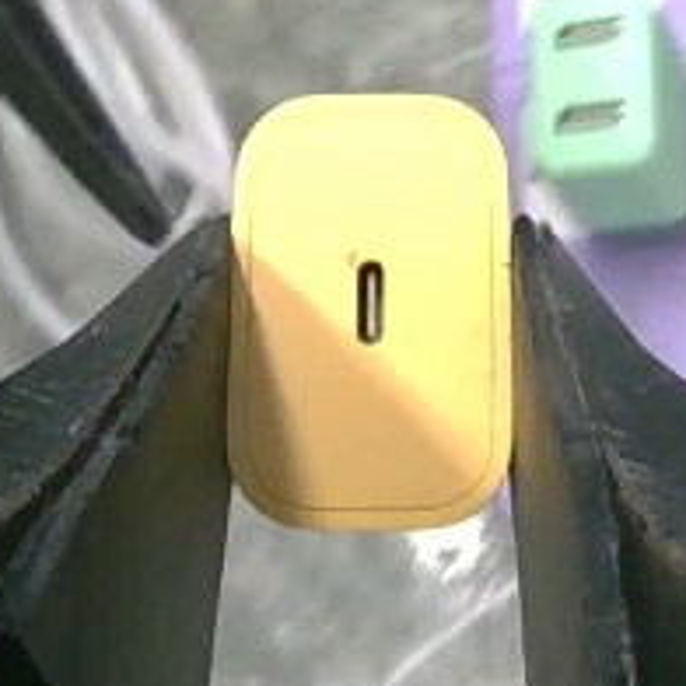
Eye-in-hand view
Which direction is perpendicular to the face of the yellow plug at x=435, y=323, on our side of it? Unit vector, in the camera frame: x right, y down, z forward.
[-0.09, -0.12, -0.99]
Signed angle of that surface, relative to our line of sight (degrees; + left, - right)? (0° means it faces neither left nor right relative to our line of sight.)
2
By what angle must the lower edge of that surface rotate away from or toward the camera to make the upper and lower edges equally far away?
Turn it 8° away from the camera.
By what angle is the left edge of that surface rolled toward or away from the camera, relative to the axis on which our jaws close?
1° away from the camera.
